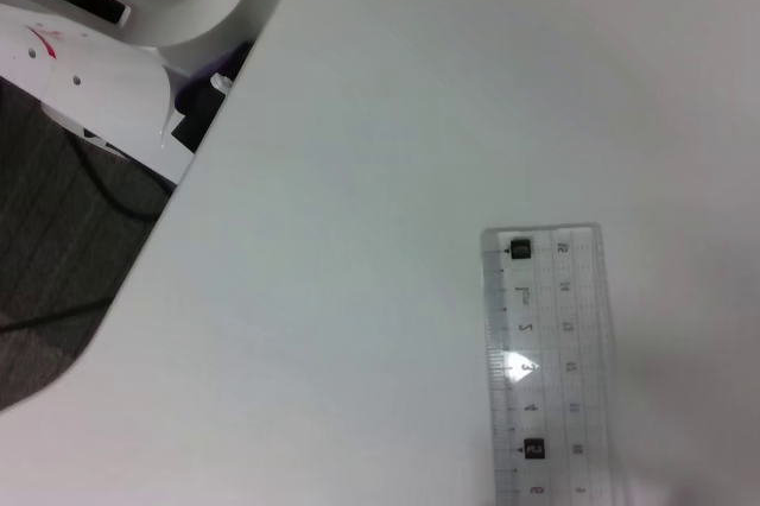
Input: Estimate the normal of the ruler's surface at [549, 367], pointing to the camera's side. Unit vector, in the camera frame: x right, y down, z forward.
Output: x=-0.15, y=0.05, z=-0.99
